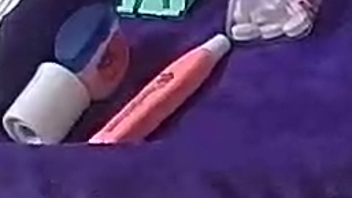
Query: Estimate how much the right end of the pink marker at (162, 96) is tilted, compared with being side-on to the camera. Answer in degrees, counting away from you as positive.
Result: 19
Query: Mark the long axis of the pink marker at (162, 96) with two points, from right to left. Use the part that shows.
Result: (229, 40) and (97, 154)
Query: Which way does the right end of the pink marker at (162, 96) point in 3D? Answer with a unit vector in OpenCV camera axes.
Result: [0.73, -0.60, 0.33]
